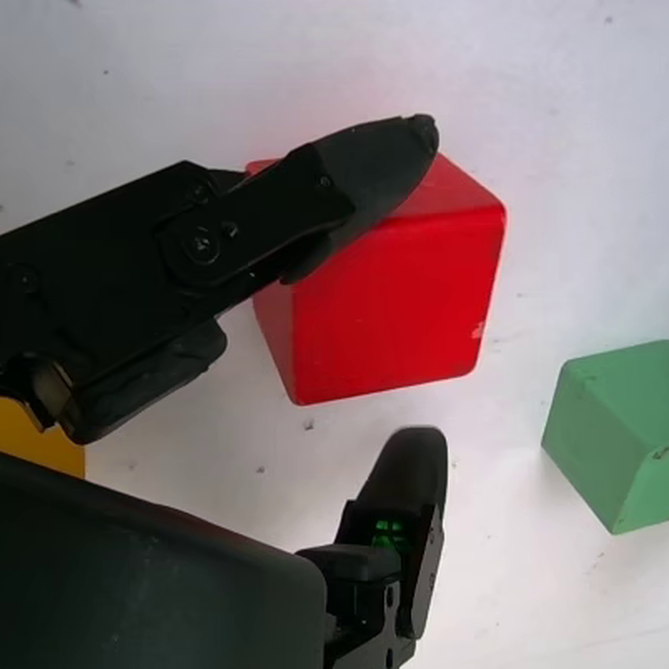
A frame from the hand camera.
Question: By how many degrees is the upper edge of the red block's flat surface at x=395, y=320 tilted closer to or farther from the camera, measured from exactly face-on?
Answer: closer by 38°

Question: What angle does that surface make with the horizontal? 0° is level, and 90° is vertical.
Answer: 2°

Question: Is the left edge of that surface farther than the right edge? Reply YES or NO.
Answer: NO

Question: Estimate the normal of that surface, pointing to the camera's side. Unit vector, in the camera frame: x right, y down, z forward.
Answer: x=0.30, y=0.58, z=-0.76

